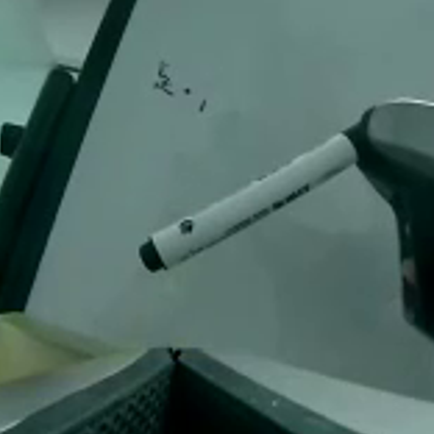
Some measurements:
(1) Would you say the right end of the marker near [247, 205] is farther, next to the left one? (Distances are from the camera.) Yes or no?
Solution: Yes.
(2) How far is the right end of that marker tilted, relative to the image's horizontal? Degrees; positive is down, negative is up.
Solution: -29
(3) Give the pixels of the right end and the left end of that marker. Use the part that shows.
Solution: [352, 145] and [142, 262]
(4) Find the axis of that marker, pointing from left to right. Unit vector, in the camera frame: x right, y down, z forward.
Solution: x=0.87, y=-0.48, z=0.10
